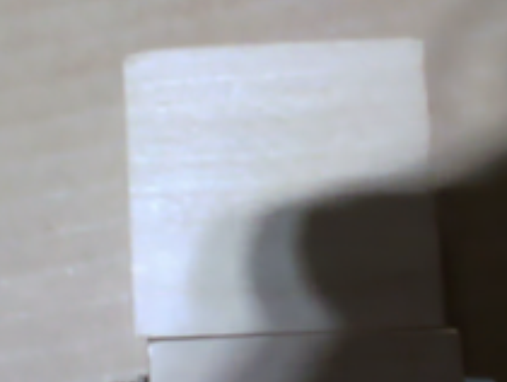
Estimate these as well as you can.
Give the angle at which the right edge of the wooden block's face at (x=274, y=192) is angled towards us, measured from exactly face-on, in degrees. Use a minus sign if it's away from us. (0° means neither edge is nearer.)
-3

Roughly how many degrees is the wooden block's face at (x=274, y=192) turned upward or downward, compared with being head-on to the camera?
5° up.

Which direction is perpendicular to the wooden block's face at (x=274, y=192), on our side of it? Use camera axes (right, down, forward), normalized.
[0.04, -0.10, -0.99]

